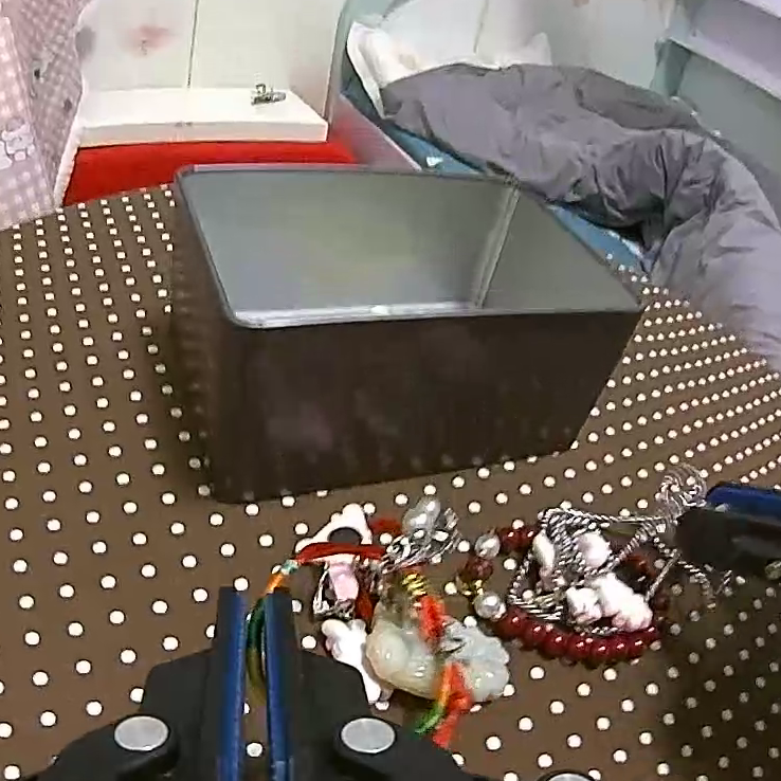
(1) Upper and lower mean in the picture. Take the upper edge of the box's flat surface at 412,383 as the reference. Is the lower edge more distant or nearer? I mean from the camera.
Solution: more distant
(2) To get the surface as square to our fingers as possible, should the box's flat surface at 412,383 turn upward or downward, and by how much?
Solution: turn it upward by 33°
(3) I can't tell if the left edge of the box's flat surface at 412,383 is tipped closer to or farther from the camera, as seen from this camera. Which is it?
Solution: closer to the camera
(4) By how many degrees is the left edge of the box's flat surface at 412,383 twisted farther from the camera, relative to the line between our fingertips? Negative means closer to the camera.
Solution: -14
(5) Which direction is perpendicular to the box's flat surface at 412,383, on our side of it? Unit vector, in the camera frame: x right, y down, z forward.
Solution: [0.38, 0.67, -0.64]
